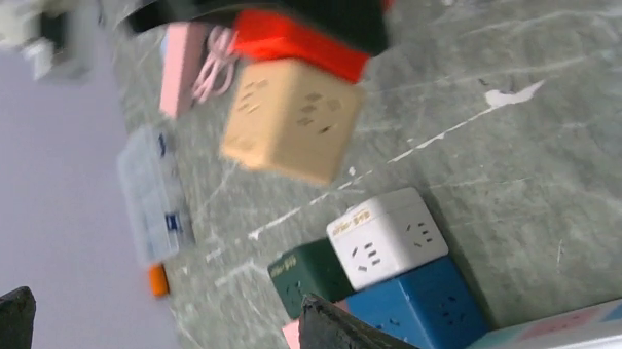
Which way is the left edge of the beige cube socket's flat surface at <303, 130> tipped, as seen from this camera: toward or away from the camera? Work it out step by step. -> Normal (right, down, forward): [0.55, 0.16, -0.82]
Result: Toward
